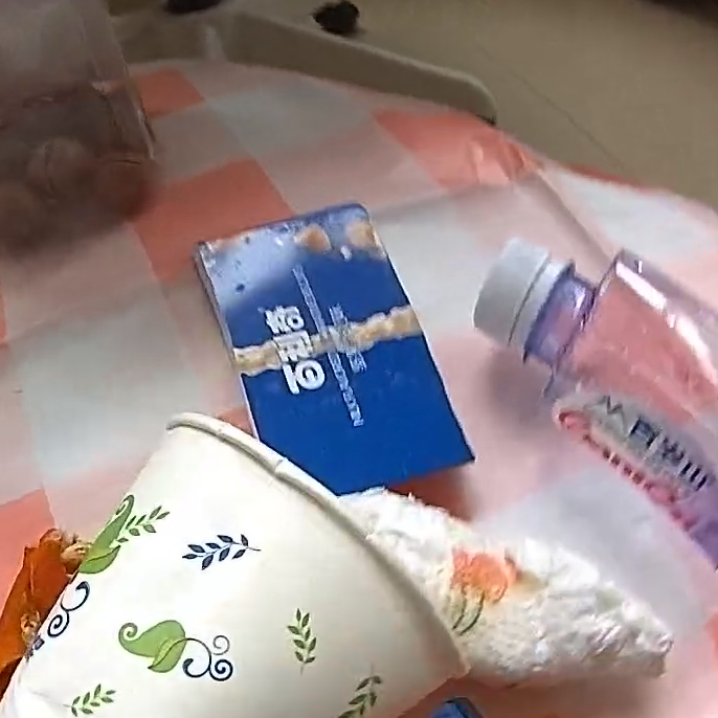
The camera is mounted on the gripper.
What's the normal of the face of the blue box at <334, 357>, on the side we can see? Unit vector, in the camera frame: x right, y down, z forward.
x=0.10, y=-0.51, z=-0.86
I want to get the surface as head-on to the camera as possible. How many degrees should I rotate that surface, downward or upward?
Turn it down by 31°
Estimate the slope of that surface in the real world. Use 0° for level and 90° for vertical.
6°
